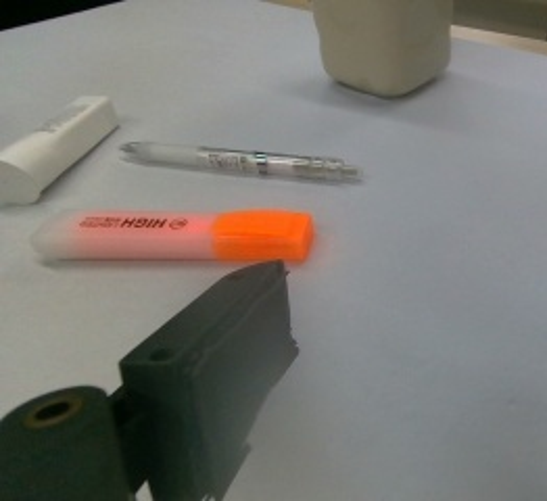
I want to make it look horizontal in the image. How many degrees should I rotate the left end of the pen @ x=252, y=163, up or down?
turn it 5° down
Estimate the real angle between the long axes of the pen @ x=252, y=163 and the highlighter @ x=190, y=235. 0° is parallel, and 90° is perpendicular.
10°
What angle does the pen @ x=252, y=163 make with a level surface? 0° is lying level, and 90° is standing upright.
0°
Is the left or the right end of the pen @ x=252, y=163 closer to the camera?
the right end
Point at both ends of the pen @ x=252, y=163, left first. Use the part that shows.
x=122, y=151 and x=360, y=173
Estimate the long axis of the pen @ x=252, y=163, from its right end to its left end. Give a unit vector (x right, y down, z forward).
x=-0.89, y=-0.11, z=0.44
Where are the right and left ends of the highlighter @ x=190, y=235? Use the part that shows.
x=312, y=235 and x=32, y=236
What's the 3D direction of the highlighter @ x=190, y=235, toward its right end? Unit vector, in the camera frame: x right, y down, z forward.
x=0.95, y=0.00, z=-0.32
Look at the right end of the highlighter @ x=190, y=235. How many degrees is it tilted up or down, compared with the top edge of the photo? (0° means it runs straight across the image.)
0°
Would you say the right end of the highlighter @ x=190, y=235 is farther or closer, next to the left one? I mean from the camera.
closer
